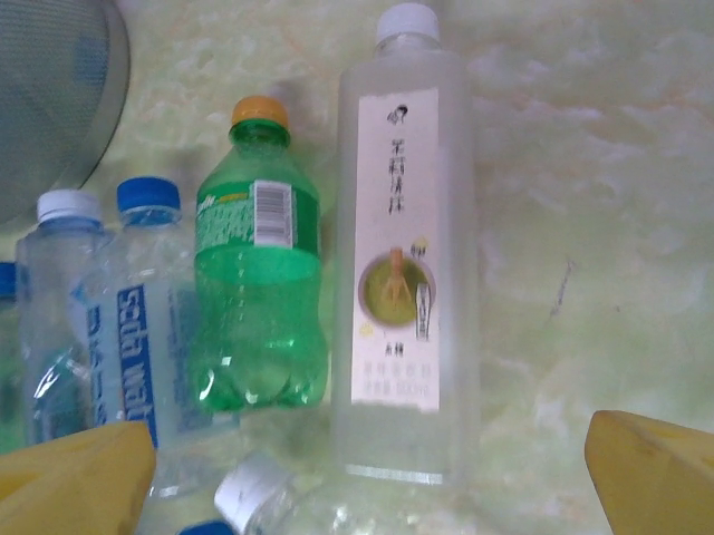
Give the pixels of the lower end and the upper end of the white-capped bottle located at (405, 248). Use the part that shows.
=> (403, 482) and (406, 3)
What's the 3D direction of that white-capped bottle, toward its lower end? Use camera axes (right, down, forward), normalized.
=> (-0.02, 0.99, -0.16)
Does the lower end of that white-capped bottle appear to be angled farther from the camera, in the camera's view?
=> No.
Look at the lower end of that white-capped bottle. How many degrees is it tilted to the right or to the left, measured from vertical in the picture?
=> 0°.
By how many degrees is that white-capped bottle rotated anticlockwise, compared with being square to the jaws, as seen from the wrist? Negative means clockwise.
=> -3
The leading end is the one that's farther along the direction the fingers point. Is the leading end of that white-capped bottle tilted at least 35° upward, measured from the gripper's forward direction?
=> Yes.
